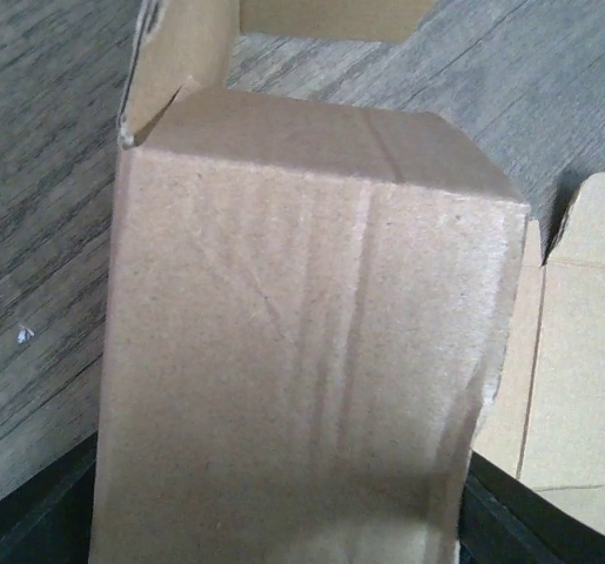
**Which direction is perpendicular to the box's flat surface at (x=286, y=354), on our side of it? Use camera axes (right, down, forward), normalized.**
x=0.14, y=0.14, z=-0.98

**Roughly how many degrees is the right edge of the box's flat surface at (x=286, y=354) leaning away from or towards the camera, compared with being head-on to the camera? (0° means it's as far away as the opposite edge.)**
Away from the camera by 6 deg

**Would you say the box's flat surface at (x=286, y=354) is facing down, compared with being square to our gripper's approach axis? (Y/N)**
N

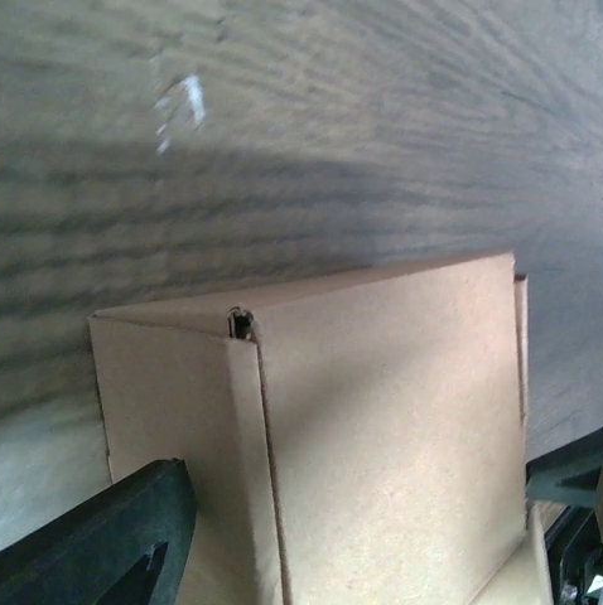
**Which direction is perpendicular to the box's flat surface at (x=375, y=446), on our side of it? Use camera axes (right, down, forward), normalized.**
x=0.64, y=0.03, z=-0.76

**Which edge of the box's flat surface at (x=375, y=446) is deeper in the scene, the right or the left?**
The right edge

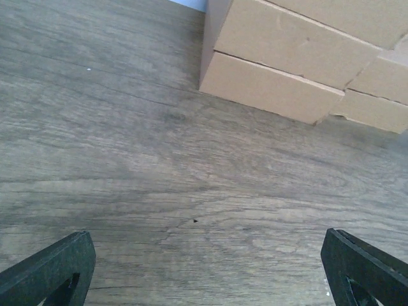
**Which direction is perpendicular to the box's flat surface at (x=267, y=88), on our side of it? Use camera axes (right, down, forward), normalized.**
x=-0.04, y=0.81, z=-0.59

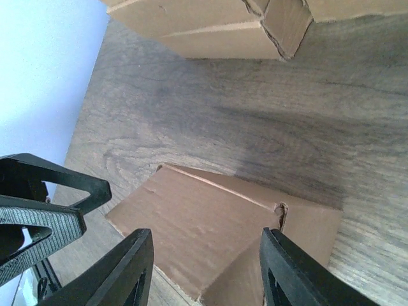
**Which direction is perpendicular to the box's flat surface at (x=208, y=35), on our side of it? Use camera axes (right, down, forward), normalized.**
x=-0.32, y=0.95, z=0.05

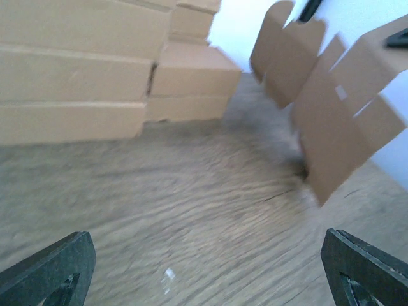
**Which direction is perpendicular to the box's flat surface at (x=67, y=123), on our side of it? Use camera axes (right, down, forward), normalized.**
x=0.46, y=0.70, z=-0.54

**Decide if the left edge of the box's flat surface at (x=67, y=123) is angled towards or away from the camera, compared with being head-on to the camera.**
Towards the camera

